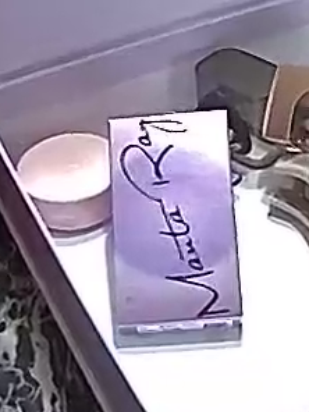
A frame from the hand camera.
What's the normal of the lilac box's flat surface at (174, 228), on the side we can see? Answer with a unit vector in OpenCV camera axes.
x=-0.06, y=-0.32, z=-0.95
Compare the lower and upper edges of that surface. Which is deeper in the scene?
The upper edge
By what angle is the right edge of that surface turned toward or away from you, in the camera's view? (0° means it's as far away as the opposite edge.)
Toward me by 2°
